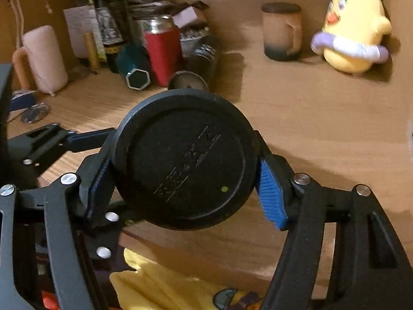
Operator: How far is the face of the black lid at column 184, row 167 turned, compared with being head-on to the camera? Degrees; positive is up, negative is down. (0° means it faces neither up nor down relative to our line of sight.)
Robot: -15
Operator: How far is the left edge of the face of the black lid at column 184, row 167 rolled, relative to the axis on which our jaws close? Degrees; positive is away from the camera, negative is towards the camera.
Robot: 0
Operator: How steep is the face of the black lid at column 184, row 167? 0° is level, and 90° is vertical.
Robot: 57 degrees.
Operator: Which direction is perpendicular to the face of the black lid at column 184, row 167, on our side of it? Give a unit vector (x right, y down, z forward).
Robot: [0.11, 0.19, -0.97]
